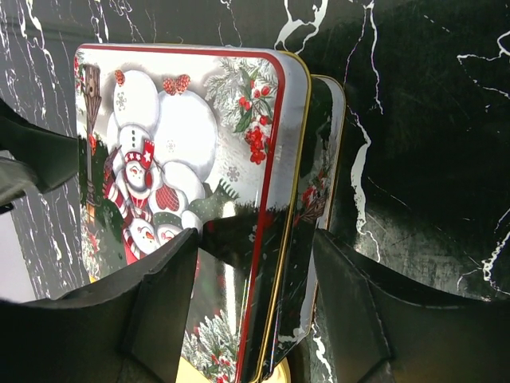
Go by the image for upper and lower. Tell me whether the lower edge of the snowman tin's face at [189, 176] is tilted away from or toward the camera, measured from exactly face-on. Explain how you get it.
Normal (right, down, forward): (-0.61, 0.15, -0.78)
Result: Away

